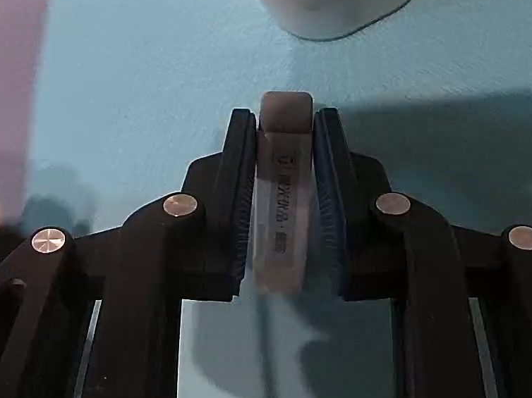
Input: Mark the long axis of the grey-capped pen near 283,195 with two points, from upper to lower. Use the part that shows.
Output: 285,92 and 280,297
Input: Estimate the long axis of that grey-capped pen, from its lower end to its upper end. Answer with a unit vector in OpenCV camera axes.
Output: x=0.03, y=-0.98, z=-0.17
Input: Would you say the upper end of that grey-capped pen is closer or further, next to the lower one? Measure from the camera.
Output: closer
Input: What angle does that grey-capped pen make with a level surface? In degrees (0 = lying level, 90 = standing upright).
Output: 12 degrees
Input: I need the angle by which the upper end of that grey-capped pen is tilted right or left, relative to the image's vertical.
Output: right by 2 degrees
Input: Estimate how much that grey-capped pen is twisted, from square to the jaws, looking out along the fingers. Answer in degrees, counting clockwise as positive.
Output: 2
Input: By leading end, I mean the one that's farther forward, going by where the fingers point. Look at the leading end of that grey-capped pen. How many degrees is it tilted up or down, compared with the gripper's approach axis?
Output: up by 60 degrees
